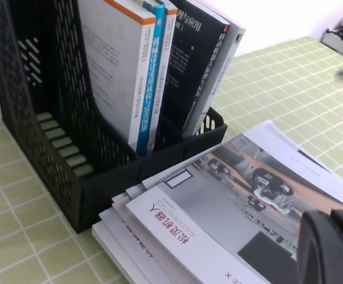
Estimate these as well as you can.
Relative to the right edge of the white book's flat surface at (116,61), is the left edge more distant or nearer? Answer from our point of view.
More distant
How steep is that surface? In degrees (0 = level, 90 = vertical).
88 deg
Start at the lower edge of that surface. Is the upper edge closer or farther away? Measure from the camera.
Closer
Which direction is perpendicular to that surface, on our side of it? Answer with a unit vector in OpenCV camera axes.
x=-0.73, y=0.39, z=-0.56
